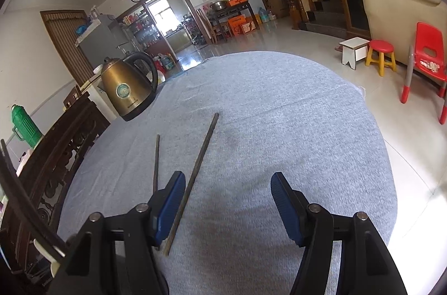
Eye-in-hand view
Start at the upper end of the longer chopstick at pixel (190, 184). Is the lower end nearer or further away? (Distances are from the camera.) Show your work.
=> Ends: lower (165, 255); upper (218, 112)
Axis, upper to lower (right, down, forward): x=-0.24, y=0.79, z=-0.57
Result: Nearer
